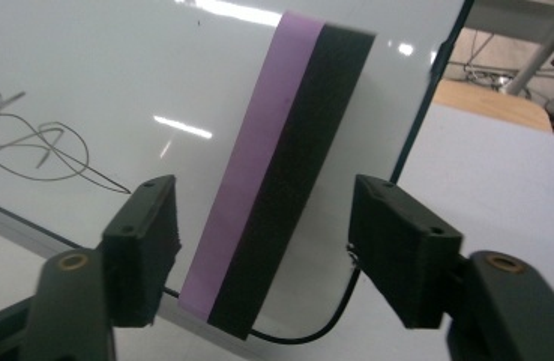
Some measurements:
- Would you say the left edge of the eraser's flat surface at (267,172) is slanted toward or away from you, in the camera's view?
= Away.
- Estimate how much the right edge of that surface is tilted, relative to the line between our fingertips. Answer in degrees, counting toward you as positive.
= 15
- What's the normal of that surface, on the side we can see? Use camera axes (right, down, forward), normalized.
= x=-0.12, y=0.13, z=-0.98
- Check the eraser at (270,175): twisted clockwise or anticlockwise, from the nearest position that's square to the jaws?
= Clockwise.
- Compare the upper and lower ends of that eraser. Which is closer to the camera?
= Upper.
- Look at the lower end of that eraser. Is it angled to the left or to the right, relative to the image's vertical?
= Left.
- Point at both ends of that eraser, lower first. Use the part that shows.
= (205,321) and (337,22)
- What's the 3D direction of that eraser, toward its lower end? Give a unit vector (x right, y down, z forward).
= x=-0.40, y=0.90, z=0.17
